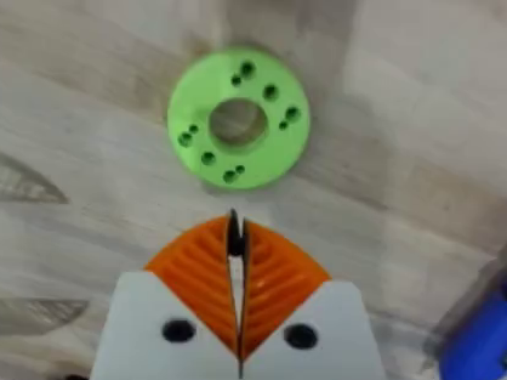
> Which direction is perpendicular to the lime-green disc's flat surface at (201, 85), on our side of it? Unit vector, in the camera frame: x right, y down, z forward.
[0.04, 0.48, -0.87]
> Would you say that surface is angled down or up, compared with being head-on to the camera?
down
